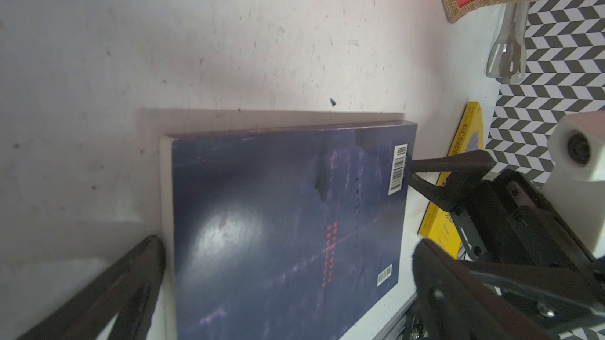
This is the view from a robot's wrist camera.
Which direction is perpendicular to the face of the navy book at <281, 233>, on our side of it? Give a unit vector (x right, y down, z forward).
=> (0.72, 0.25, -0.64)
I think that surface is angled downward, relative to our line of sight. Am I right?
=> yes
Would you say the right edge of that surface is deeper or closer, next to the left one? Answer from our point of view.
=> deeper
